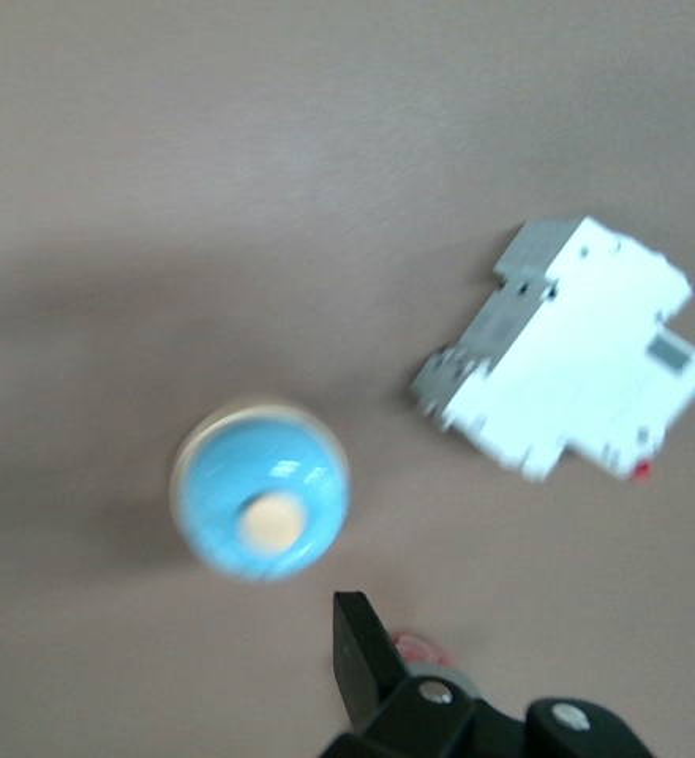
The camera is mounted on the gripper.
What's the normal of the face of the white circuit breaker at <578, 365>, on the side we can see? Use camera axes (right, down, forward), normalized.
(0.22, 0.23, -0.95)
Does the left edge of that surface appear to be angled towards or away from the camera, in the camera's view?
Towards
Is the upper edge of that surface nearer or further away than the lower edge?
Nearer
